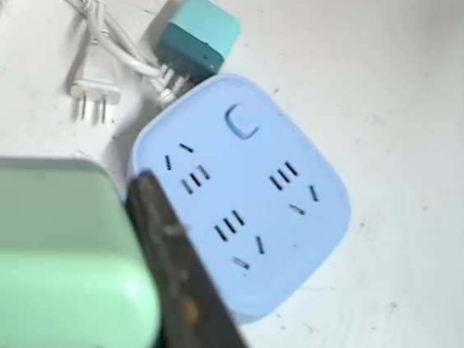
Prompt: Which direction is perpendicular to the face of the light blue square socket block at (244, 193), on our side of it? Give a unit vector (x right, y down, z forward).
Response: x=0.27, y=-0.35, z=-0.90

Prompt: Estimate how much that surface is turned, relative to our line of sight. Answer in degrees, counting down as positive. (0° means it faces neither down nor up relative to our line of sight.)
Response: -20

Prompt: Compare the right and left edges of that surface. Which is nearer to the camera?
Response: Left

